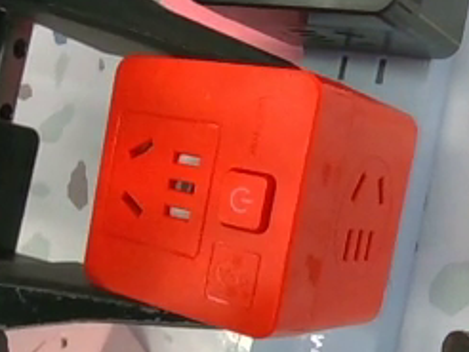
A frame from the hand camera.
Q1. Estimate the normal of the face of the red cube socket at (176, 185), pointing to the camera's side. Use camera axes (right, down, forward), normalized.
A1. x=-0.55, y=-0.09, z=-0.83

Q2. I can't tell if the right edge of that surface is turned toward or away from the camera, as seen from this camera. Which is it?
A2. toward the camera

